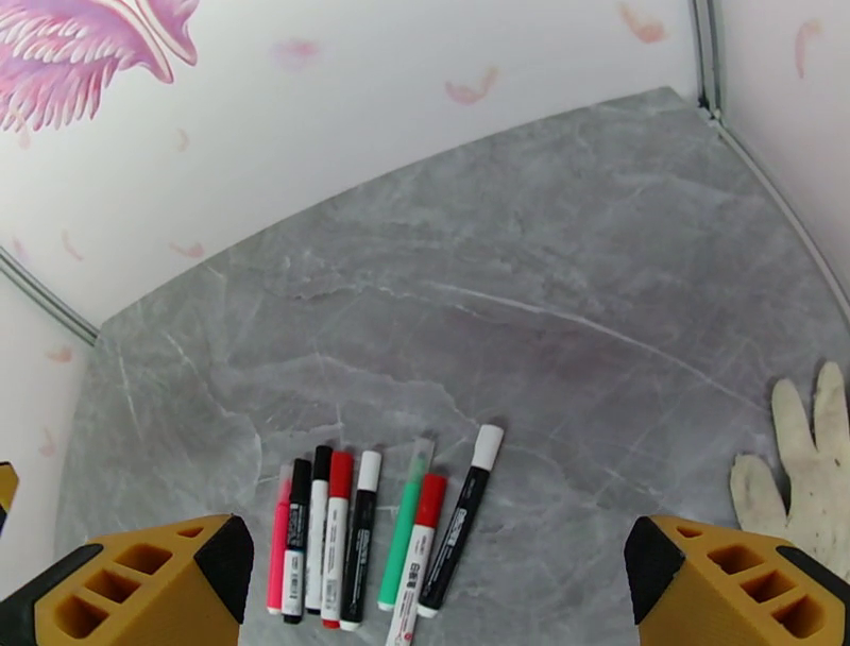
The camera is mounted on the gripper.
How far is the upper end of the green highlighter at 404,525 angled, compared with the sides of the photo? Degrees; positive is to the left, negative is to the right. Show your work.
Ends: upper 425,438; lower 383,610
Result: -14
